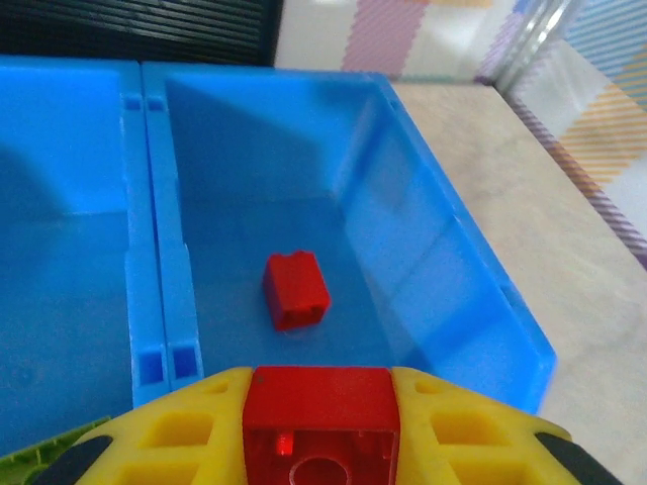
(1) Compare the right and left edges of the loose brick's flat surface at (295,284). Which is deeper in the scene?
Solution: The right edge.
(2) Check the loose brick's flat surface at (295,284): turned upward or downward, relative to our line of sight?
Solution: Upward.
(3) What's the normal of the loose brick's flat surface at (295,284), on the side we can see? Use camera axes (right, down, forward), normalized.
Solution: [0.23, -0.55, -0.80]
